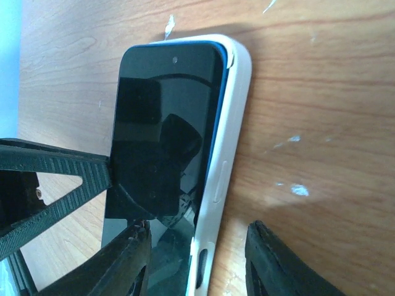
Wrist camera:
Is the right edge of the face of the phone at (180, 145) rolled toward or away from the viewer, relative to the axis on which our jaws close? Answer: Toward
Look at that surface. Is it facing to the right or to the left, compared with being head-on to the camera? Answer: Left
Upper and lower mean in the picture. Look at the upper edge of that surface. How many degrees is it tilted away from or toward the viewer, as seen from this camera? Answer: 0 deg
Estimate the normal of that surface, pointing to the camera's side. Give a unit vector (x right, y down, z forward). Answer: x=-0.64, y=0.01, z=-0.77
